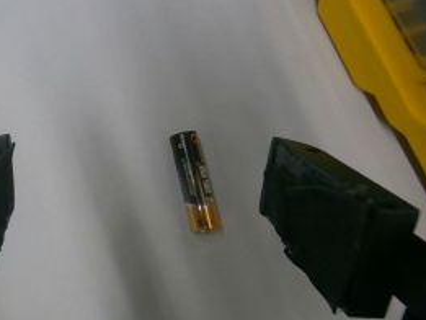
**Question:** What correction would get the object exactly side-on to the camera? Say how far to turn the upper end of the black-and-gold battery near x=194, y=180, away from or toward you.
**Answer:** turn it toward me by 1 degree

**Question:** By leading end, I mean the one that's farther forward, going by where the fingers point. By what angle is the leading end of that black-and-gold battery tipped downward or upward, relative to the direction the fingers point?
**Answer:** up by 61 degrees

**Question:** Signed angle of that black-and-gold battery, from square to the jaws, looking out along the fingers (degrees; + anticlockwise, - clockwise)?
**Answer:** 13

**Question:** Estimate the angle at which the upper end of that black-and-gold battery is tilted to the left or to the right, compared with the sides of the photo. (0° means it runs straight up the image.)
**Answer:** left by 14 degrees

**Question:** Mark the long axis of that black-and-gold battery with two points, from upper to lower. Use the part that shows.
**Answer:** x=182, y=132 and x=206, y=230

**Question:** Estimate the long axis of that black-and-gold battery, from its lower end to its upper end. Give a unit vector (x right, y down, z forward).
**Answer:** (-0.23, -0.97, 0.06)

